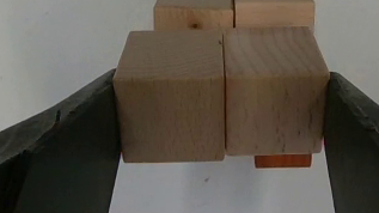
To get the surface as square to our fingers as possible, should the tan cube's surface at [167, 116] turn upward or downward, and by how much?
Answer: turn it down by 27°
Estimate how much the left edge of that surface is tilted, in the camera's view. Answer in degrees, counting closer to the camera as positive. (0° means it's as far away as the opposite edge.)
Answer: -5
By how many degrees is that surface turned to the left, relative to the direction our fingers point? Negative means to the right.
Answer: -5
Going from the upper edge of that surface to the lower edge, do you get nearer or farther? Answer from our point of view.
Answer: farther
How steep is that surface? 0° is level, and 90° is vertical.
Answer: 4°
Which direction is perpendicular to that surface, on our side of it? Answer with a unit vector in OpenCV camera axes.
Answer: [-0.03, 0.55, -0.83]
